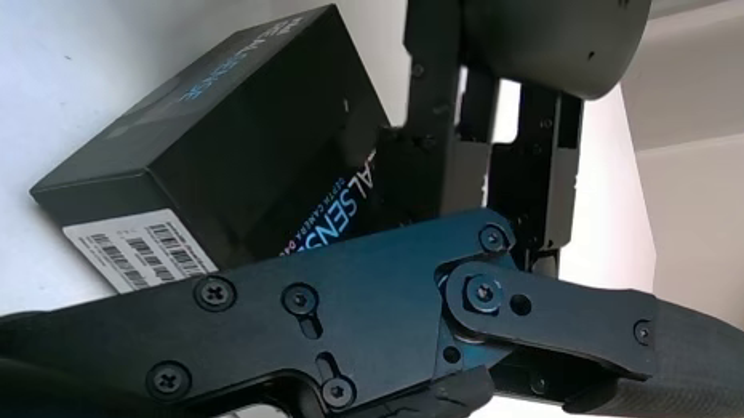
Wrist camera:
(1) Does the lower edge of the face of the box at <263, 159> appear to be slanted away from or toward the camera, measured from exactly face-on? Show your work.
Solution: Normal (right, down, forward): (0.81, -0.17, -0.57)
Result: toward
